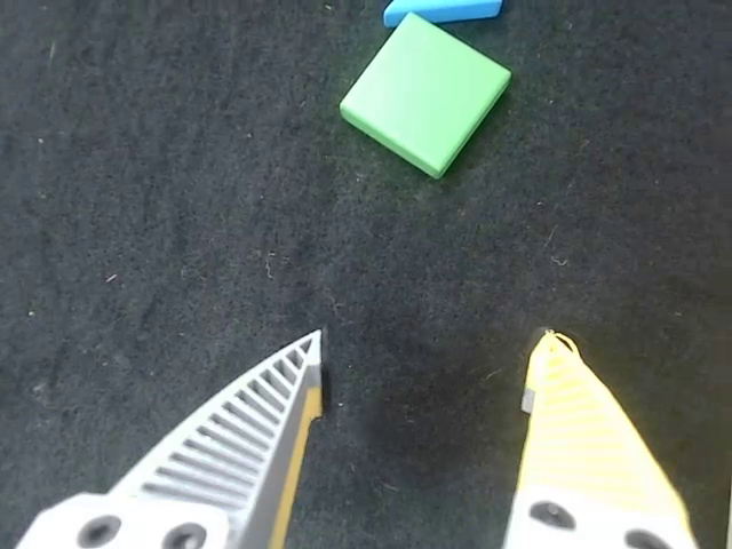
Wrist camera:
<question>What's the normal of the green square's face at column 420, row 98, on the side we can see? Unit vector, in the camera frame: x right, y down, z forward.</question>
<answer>x=-0.08, y=-0.12, z=-0.99</answer>
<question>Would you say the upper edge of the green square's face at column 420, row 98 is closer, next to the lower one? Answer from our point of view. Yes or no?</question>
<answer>no</answer>
